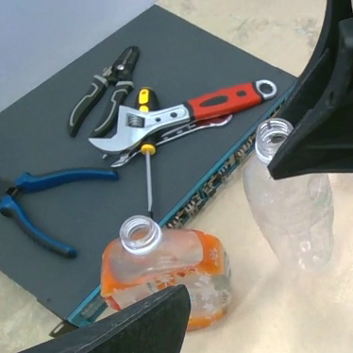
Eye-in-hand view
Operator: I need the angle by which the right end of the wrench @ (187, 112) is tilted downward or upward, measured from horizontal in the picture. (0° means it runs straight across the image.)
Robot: 16° up
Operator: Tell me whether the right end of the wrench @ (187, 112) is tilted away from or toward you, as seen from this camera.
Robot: away
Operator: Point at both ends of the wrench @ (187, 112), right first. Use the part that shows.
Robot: (276, 87) and (90, 140)
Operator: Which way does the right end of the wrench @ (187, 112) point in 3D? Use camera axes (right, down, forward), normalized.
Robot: (0.93, -0.36, 0.13)
